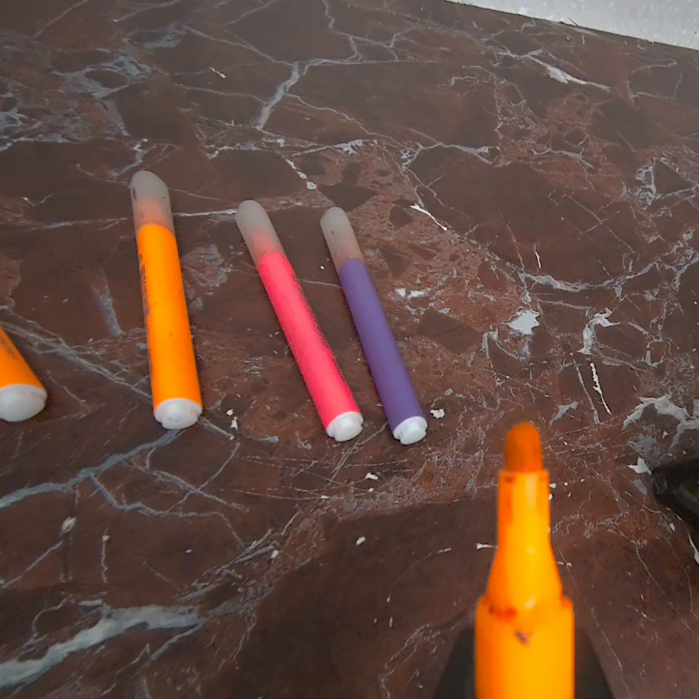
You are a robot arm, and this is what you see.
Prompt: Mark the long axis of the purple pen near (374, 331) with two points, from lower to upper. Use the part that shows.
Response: (414, 442) and (330, 208)

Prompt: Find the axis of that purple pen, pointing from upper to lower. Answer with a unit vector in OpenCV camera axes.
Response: [0.25, 0.78, -0.58]

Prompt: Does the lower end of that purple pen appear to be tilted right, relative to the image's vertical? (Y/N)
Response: Y

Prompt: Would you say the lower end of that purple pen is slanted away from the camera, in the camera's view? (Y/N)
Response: N

